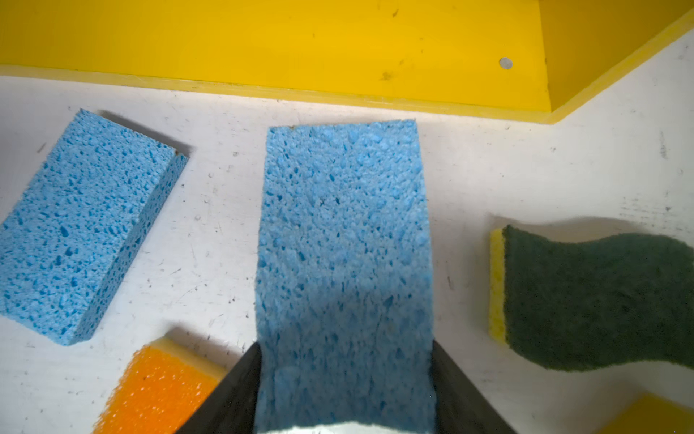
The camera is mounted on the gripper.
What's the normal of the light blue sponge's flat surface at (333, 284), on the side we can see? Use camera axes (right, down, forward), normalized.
[-0.04, -0.35, -0.93]
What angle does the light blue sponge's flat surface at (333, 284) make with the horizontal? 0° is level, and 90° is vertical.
9 degrees
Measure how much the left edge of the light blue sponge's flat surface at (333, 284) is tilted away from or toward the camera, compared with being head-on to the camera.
5 degrees away
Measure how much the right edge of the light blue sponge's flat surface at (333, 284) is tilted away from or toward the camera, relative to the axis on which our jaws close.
3 degrees toward
